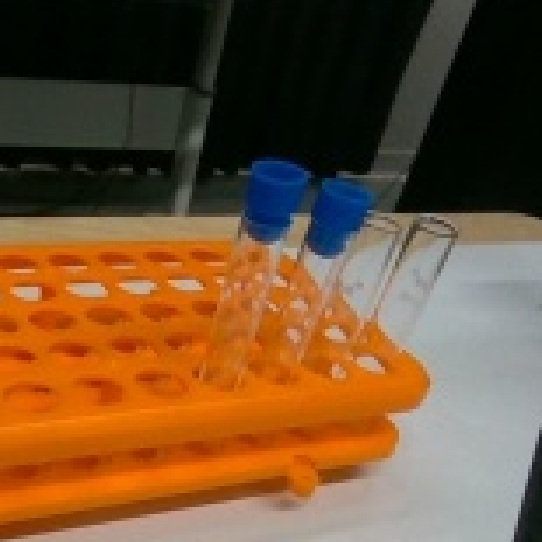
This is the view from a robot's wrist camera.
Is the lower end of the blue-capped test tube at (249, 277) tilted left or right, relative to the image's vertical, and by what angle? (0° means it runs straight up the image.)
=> 16 degrees left
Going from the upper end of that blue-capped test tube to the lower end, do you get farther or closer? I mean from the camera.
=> farther
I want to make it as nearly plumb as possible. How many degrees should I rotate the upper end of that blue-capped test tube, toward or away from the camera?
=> turn it 6 degrees away from the camera
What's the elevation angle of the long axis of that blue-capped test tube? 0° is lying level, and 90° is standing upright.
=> 84 degrees
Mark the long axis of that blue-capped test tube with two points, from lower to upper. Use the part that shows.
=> (218, 387) and (282, 161)
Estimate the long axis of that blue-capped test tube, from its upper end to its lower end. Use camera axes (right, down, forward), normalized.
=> [-0.23, 0.84, 0.48]
